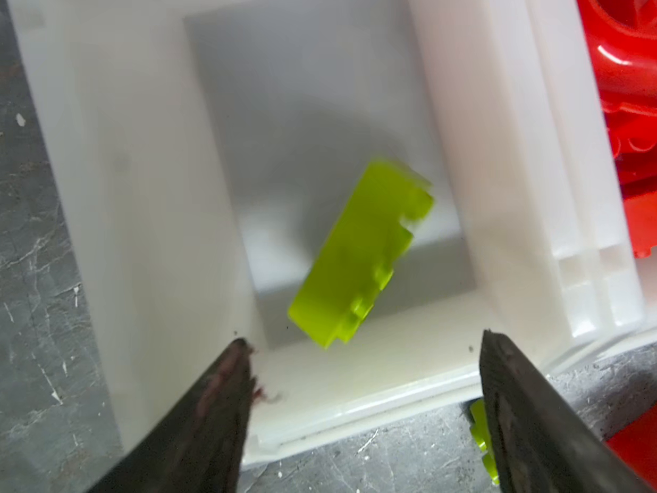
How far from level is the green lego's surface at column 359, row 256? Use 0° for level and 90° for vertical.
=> 3 degrees
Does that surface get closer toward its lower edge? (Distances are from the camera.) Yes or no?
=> No
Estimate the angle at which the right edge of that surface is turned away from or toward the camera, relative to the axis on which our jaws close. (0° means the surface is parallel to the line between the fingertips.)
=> 2 degrees toward
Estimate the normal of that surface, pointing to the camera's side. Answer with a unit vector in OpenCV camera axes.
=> (-0.14, 0.25, -0.96)
